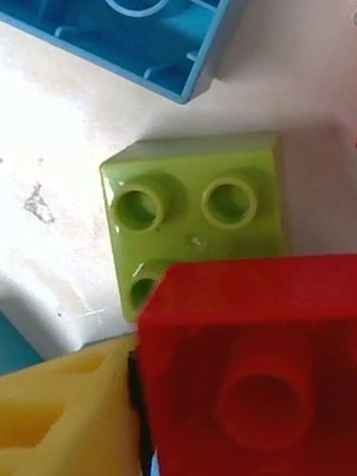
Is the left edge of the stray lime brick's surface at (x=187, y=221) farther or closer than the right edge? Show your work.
Normal (right, down, forward): [-0.22, 0.29, -0.93]
Result: Farther
